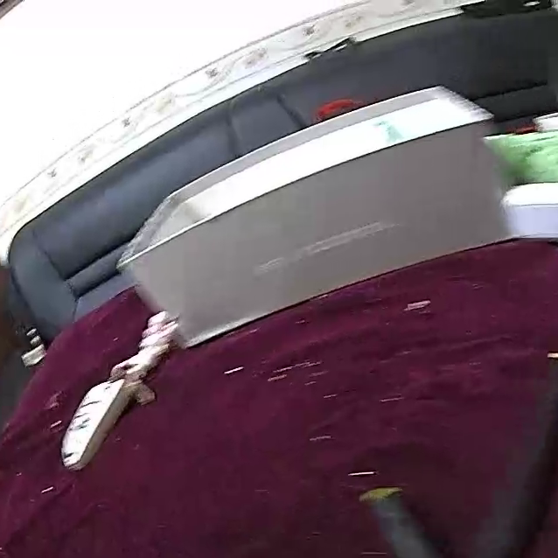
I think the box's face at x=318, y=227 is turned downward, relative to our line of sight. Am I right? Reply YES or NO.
YES
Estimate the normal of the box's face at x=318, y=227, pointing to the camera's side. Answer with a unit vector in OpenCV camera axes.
[-0.05, 0.48, -0.88]
